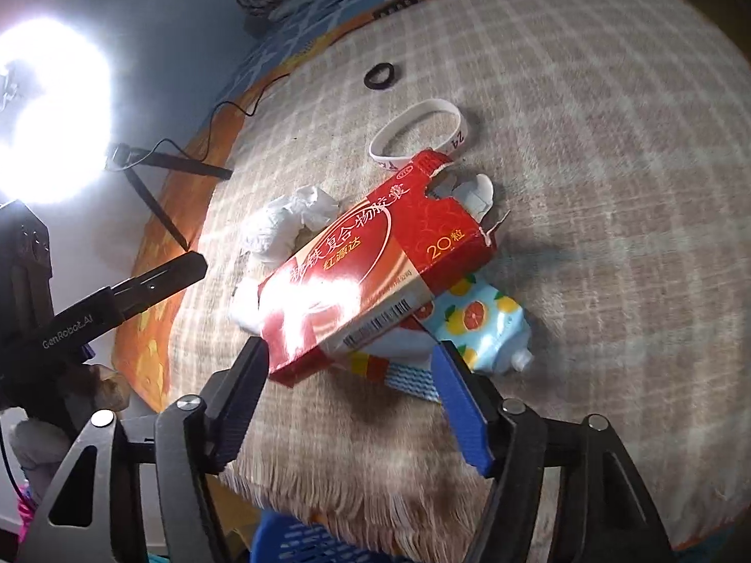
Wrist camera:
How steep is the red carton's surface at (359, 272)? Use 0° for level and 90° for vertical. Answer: 9°
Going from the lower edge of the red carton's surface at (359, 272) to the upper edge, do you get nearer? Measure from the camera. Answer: No
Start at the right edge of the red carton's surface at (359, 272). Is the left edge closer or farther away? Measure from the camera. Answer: Farther away
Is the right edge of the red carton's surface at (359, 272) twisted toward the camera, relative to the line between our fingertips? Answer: Yes
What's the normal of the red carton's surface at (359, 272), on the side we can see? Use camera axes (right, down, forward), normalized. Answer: (-0.50, -0.46, -0.74)
